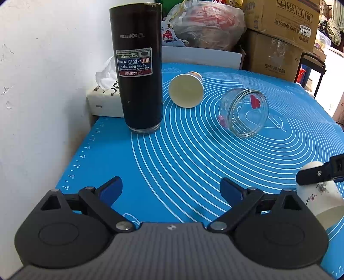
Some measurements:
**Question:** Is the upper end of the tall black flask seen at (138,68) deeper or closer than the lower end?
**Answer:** closer

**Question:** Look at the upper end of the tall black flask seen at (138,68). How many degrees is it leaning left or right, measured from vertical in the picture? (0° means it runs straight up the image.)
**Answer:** 4° left

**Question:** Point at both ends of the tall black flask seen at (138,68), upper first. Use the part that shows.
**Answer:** (135,3) and (144,134)

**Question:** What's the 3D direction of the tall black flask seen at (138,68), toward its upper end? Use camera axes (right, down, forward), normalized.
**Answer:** [0.02, -0.74, -0.68]

